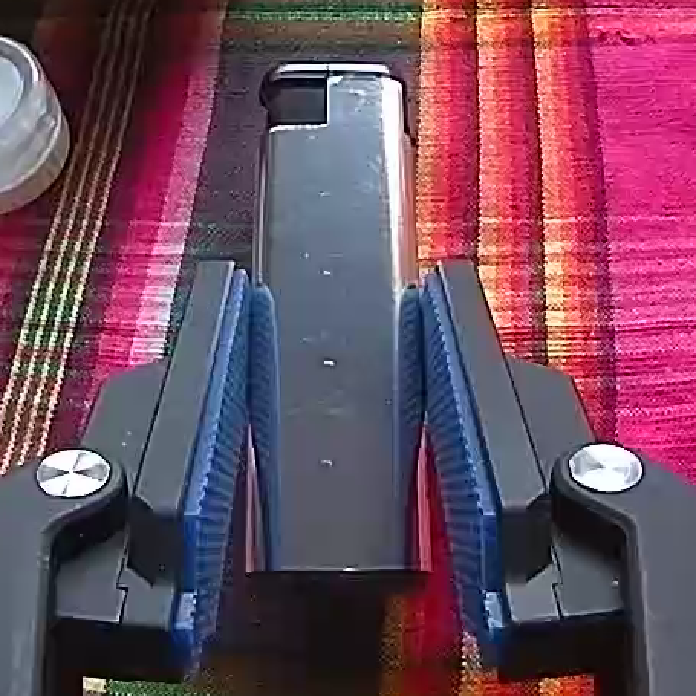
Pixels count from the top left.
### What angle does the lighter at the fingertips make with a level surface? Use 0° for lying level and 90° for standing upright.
3°

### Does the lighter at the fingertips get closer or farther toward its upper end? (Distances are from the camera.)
farther

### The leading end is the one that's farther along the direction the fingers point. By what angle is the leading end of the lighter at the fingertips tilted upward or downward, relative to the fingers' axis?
upward by 38°

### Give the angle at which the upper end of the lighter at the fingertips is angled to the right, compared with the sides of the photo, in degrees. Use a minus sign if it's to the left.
-1

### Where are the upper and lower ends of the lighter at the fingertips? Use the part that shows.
(334, 63) and (341, 580)

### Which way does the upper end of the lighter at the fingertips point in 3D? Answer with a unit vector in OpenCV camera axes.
[-0.02, -0.94, 0.33]

